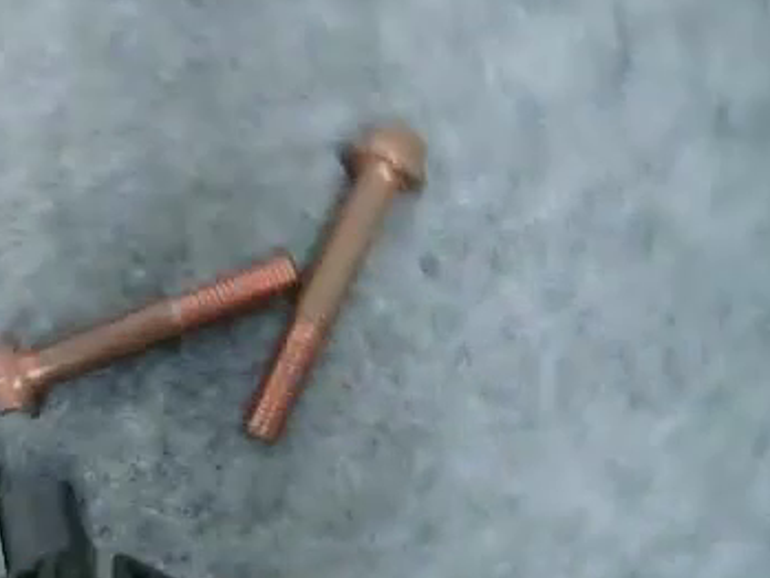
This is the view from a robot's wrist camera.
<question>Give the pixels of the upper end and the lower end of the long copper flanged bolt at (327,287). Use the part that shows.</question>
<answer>(403,124) and (257,439)</answer>
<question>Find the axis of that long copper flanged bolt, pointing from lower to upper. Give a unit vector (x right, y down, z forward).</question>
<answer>(0.39, -0.89, 0.25)</answer>
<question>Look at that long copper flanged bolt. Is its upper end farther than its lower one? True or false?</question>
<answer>true</answer>
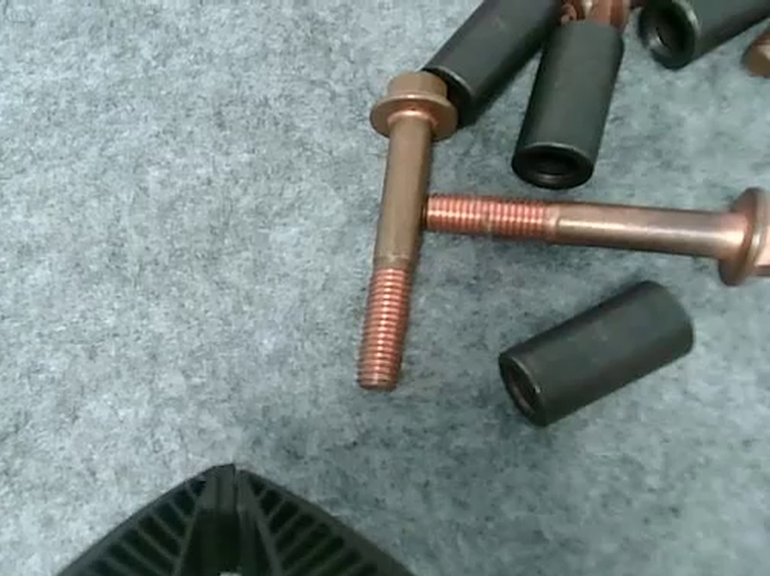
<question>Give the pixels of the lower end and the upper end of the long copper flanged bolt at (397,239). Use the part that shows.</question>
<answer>(378,390) and (418,72)</answer>
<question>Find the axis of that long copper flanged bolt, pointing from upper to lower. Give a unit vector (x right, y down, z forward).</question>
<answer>(-0.11, 0.95, -0.29)</answer>
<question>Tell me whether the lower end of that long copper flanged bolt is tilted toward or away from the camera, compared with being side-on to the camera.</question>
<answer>toward the camera</answer>
